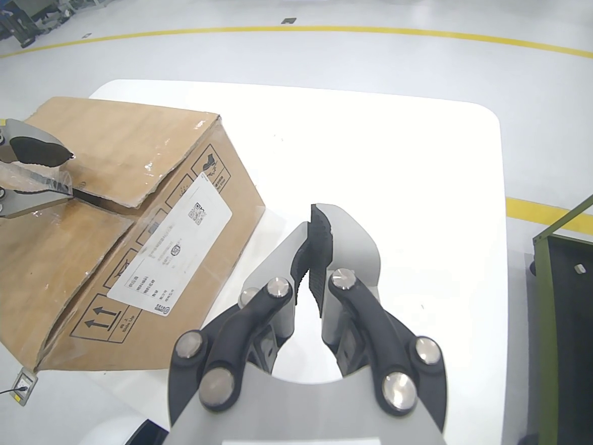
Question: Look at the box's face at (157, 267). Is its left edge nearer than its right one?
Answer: Yes.

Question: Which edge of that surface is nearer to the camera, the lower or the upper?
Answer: The upper edge.

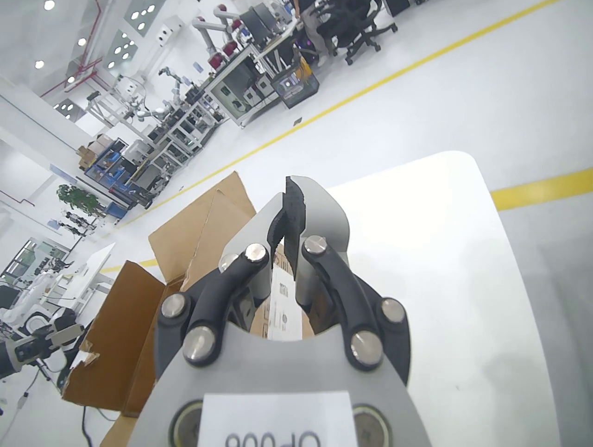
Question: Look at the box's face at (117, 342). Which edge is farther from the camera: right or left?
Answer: The right edge.

